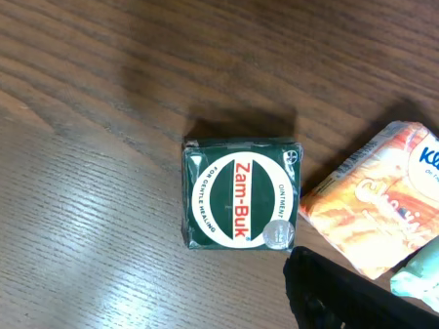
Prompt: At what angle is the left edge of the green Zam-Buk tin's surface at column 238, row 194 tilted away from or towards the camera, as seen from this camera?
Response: 13 deg towards the camera

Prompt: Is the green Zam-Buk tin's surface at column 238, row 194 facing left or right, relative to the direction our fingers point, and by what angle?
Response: 7 deg left

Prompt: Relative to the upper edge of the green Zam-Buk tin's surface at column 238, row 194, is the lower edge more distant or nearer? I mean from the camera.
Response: more distant

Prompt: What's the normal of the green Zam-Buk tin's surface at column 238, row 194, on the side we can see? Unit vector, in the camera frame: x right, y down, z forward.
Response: [0.16, 0.20, -0.97]

